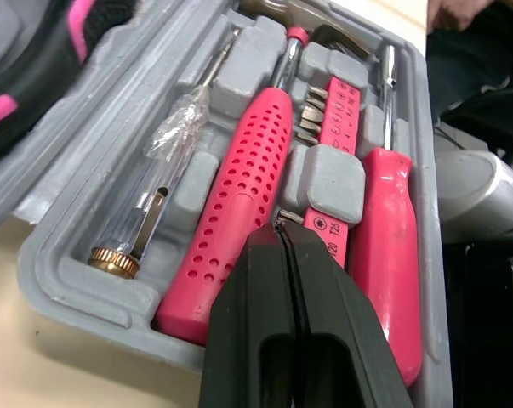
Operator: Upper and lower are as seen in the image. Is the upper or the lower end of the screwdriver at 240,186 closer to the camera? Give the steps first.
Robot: Ends: upper 306,31; lower 176,338
Axis, lower to upper (right, down, forward): [0.28, -0.76, 0.58]
Result: The lower end.
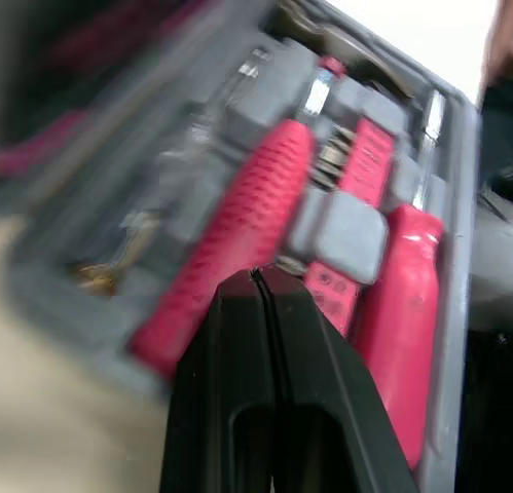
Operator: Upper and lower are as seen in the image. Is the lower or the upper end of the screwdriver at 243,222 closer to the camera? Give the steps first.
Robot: Ends: upper 341,69; lower 150,367
Axis, lower to upper (right, down, forward): [0.41, -0.70, 0.58]
Result: The lower end.
